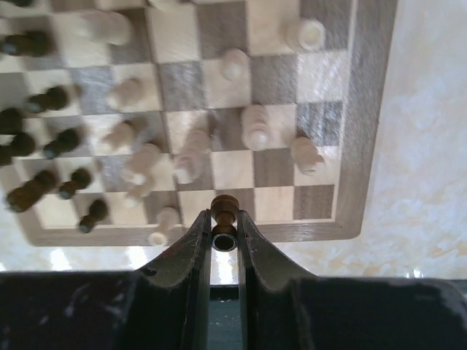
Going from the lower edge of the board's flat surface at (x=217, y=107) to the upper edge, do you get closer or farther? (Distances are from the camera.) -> closer
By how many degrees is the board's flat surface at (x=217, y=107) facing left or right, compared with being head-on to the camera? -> left by 5°
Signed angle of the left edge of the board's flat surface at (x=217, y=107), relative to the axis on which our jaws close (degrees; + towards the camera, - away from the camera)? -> -3
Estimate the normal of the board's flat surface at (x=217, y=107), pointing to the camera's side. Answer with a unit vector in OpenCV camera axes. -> [-0.04, 0.44, -0.90]
